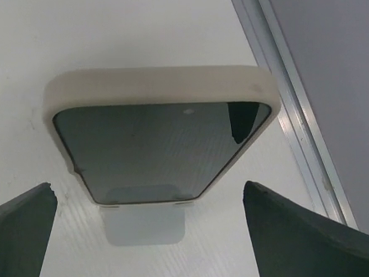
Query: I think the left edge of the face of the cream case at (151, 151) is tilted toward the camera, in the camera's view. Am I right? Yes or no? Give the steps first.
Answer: Normal (right, down, forward): x=0.12, y=0.92, z=-0.37
Result: Yes.
